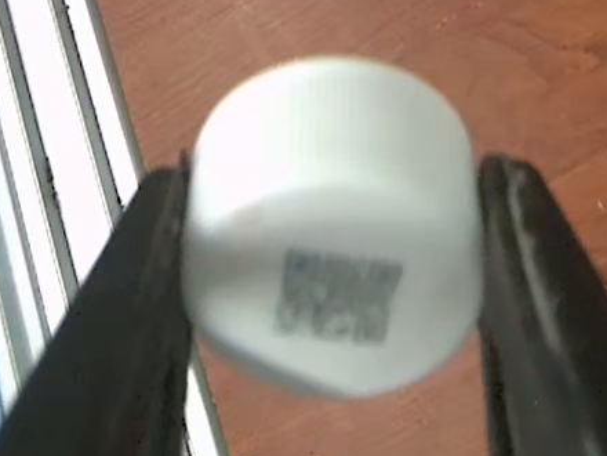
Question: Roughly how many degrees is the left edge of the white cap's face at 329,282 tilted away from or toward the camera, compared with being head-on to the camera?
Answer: away from the camera by 1°

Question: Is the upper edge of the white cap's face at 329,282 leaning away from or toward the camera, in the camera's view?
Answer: toward the camera

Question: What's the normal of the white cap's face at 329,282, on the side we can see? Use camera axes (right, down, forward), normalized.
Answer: x=-0.03, y=0.62, z=-0.79

